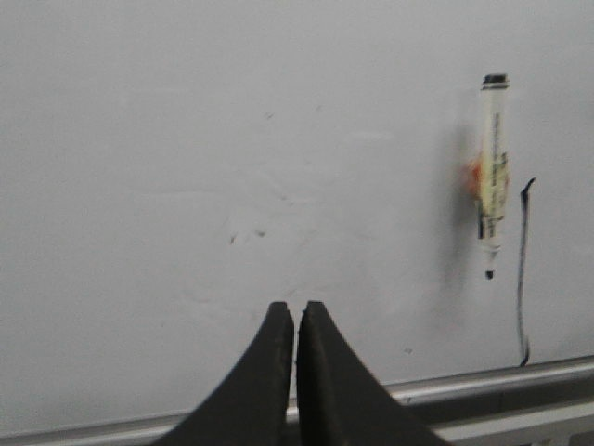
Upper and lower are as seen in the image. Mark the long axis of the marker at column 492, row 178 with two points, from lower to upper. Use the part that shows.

column 489, row 279 and column 495, row 74

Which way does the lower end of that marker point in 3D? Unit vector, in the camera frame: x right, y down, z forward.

[0.06, 0.97, 0.25]

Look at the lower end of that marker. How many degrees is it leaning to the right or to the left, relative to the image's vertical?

2 deg to the left

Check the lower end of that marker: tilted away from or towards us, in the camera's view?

away from us

